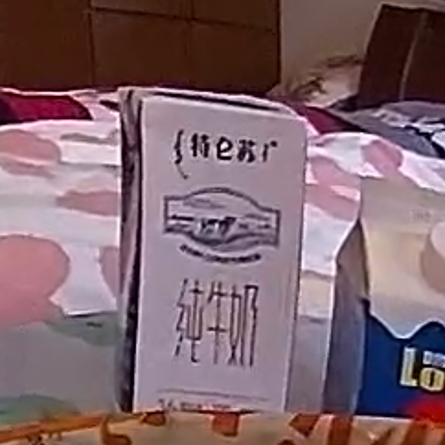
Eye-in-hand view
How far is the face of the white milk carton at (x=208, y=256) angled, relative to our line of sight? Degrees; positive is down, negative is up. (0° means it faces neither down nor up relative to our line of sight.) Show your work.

Normal (right, down, forward): [0.24, 0.19, -0.95]
Result: 13

